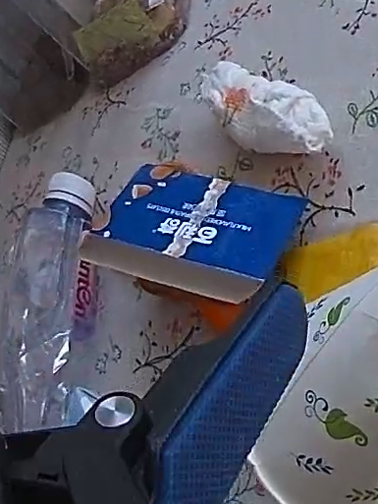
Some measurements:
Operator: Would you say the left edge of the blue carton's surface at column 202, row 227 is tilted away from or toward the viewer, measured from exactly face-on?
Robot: away
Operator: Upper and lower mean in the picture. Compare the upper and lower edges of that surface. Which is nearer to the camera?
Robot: lower
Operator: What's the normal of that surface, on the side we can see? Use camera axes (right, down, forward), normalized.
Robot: x=-0.20, y=-0.73, z=-0.65
